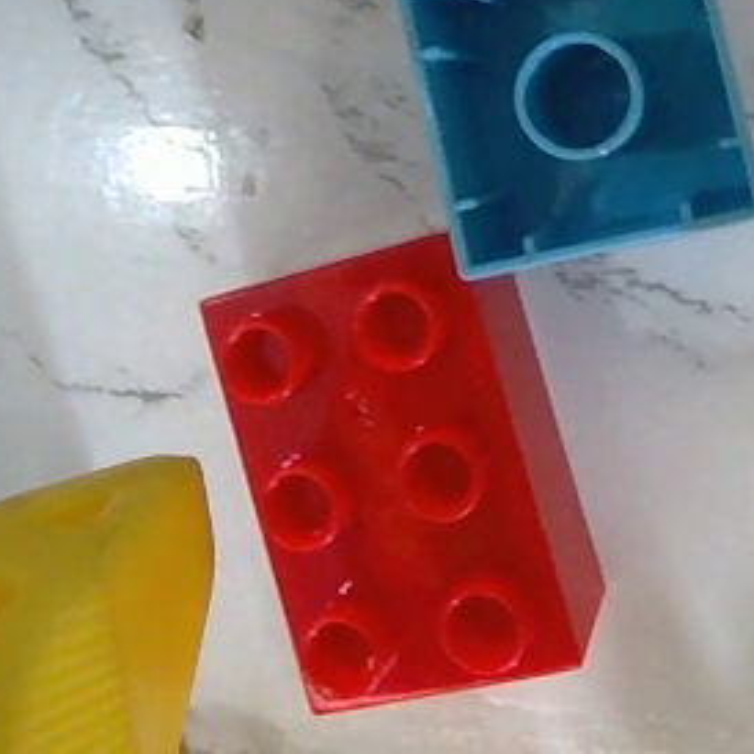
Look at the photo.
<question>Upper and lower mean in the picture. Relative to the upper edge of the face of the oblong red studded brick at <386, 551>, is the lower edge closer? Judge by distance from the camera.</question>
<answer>nope</answer>
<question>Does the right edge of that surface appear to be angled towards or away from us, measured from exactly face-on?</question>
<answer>towards</answer>
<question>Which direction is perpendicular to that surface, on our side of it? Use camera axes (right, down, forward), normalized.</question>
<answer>(-0.32, 0.20, -0.93)</answer>
